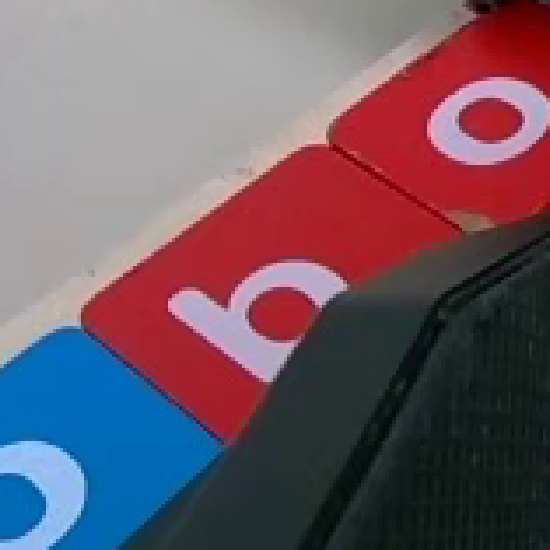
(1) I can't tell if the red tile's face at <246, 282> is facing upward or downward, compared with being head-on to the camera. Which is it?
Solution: upward
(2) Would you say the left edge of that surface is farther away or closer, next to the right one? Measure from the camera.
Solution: farther away
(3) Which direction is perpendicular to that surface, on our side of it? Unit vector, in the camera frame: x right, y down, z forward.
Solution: x=-0.35, y=-0.62, z=-0.70
